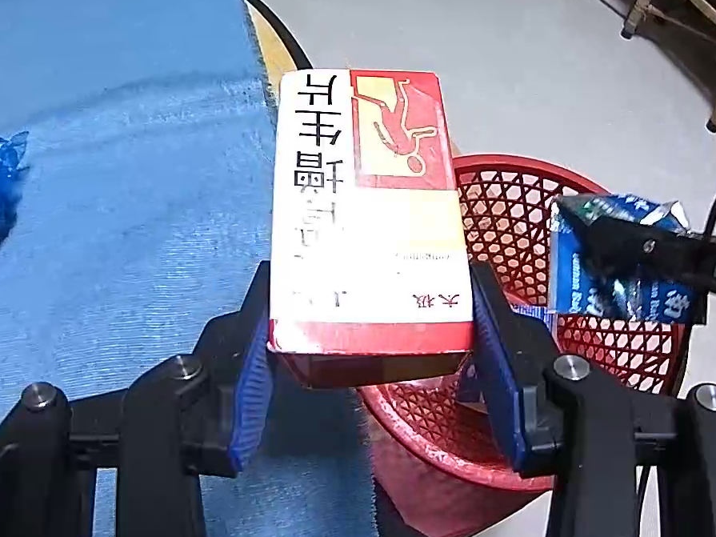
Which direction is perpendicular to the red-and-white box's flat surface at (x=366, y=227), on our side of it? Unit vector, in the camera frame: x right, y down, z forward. (0.10, -0.35, -0.93)
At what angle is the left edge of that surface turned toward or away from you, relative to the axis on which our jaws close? Toward me by 6 degrees.
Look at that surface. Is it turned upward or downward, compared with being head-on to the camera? Upward.
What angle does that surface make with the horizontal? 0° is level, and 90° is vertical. 10 degrees.
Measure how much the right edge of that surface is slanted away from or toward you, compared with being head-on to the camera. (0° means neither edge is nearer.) Away from me by 7 degrees.
